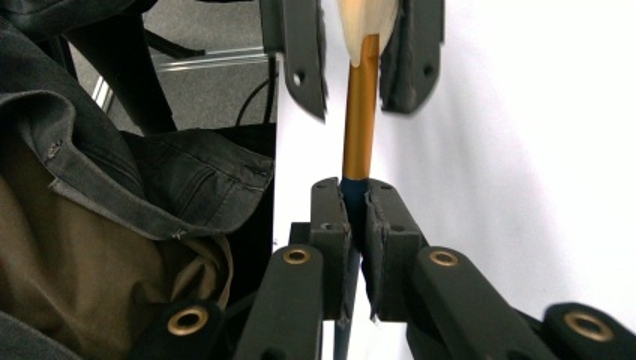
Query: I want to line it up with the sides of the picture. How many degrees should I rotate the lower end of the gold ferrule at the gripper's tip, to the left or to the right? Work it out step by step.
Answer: Ends: lower 355,179; upper 369,34
Result: turn it to the right by 6°
